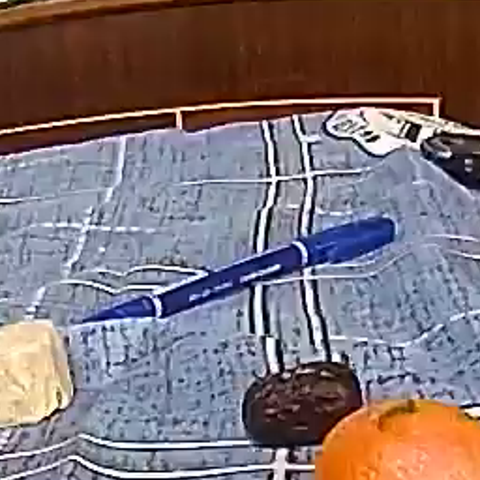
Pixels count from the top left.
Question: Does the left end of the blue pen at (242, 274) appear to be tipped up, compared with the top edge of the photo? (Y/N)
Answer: N

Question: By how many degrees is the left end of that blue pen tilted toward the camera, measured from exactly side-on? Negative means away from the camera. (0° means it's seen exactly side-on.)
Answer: 42

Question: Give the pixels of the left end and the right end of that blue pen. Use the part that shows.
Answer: (89, 330) and (398, 229)

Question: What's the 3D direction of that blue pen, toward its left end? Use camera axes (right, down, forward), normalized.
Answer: (-0.71, 0.22, -0.66)

